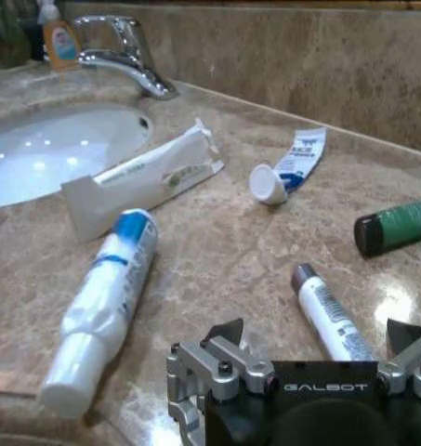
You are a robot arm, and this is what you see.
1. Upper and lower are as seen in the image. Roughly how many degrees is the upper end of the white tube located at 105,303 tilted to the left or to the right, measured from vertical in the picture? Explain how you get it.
Ends: upper 145,211; lower 56,414
Result: to the right by 24°
